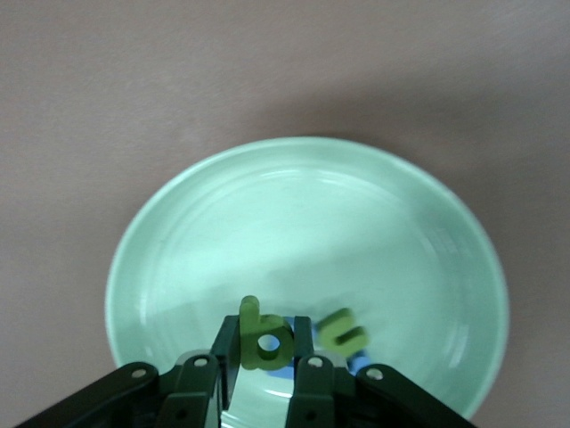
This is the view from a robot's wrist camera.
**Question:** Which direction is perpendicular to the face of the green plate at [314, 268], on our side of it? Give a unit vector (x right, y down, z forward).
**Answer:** x=-0.06, y=0.25, z=-0.97

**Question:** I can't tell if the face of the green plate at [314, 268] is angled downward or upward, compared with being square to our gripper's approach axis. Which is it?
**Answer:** Down.

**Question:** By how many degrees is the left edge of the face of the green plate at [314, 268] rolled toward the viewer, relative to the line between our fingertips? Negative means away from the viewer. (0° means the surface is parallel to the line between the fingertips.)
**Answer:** -3

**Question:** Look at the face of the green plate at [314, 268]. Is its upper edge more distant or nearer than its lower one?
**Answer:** Nearer.

